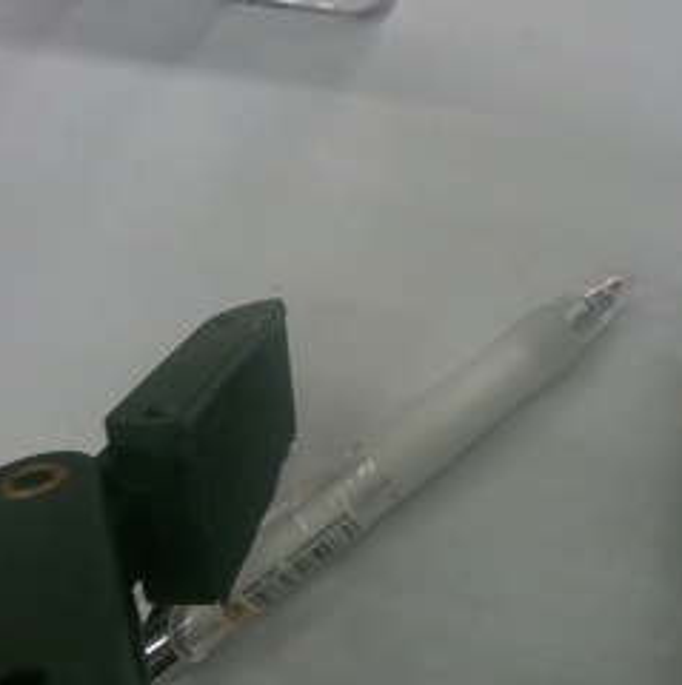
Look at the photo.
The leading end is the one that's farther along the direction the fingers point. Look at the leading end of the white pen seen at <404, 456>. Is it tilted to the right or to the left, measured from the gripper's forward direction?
To the right
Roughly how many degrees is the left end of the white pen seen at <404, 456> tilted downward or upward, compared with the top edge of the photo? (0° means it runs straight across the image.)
Downward by 40°
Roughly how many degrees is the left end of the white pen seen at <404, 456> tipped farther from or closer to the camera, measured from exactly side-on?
Closer to the camera by 5°
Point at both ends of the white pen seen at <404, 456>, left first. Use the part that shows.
<148, 669> and <621, 274>
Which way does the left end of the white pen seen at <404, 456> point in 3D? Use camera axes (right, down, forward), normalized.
x=-0.79, y=0.61, z=-0.10
